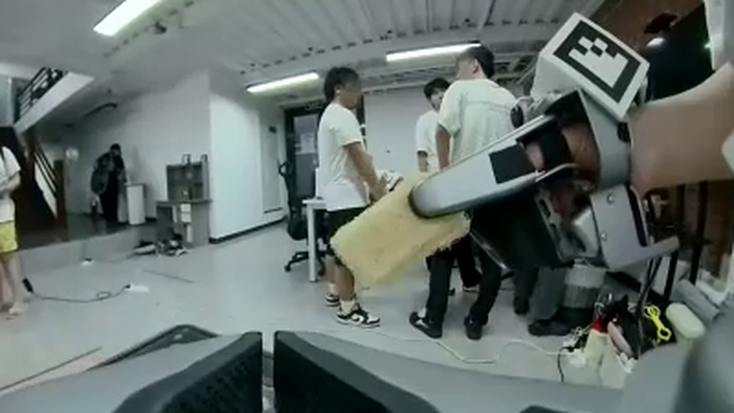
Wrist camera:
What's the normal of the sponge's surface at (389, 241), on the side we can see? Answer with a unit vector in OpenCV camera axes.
x=-0.02, y=-0.19, z=-0.98
